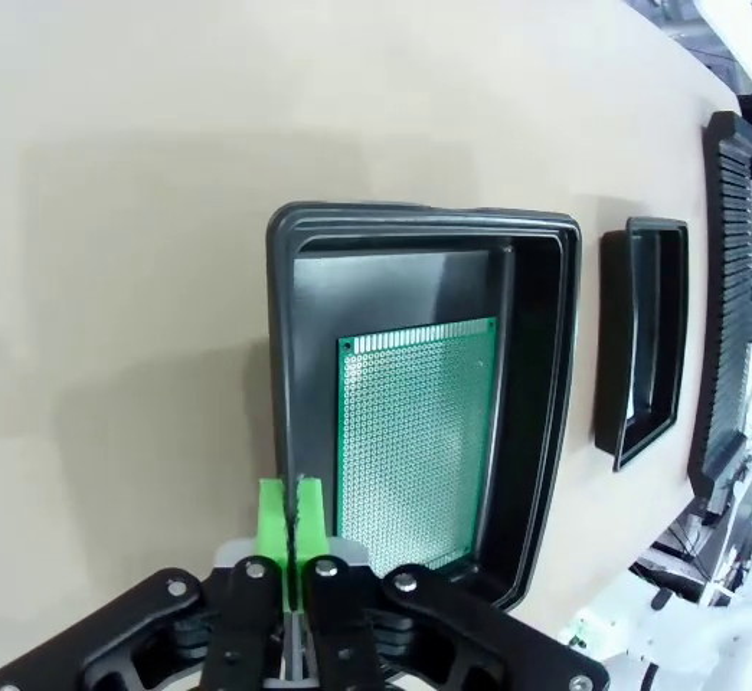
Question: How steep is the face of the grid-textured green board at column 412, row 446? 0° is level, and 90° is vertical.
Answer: 4 degrees

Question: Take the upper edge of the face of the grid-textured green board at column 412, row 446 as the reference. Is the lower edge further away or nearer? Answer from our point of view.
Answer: further away

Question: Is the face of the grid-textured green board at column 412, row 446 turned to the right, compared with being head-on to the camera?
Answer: yep

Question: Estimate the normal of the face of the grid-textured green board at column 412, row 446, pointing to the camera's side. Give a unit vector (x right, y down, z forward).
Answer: [0.56, 0.22, -0.80]

